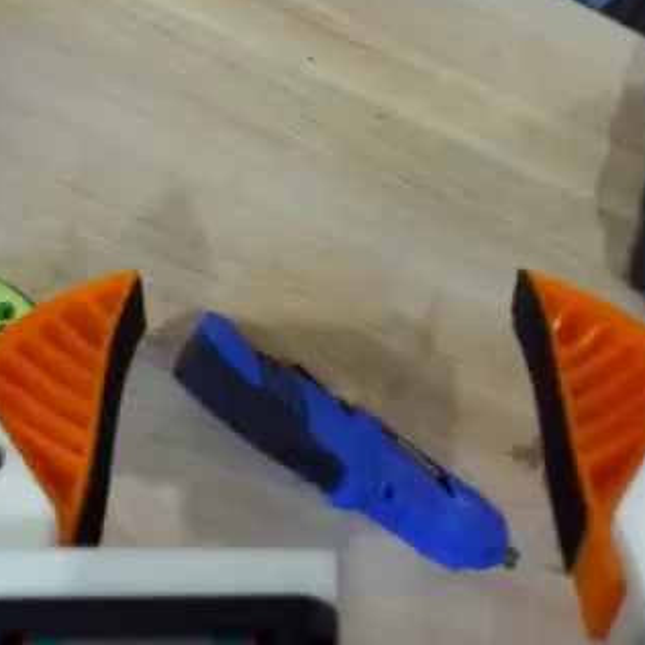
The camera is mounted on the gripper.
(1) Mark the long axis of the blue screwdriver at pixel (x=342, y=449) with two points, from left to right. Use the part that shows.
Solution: (x=184, y=342) and (x=513, y=565)
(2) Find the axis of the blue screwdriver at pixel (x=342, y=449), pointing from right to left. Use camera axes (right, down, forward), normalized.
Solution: x=-0.79, y=-0.56, z=-0.24
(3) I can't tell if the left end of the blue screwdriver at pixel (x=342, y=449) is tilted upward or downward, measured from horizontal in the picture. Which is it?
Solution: Up.
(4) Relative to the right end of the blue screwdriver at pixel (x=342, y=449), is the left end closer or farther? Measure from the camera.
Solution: Closer.
